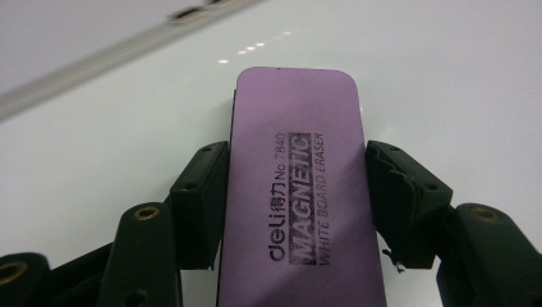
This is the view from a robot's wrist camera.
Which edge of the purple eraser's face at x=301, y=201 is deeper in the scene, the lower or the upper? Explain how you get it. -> Normal (right, down, forward): x=0.04, y=-0.42, z=-0.91
Result: upper
